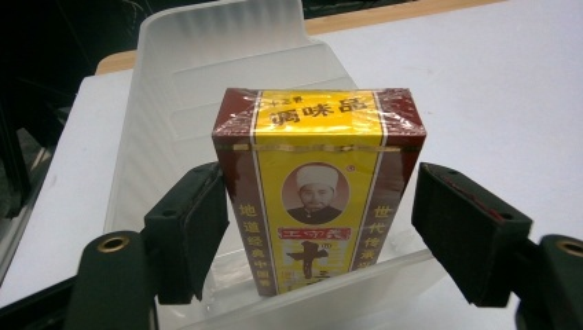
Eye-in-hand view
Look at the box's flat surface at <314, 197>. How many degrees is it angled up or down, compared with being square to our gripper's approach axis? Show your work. Normal (right, down, forward): (-0.02, 0.66, -0.75)
Fingers: (0.00, -0.30, 0.95)
Result: 24 degrees down.
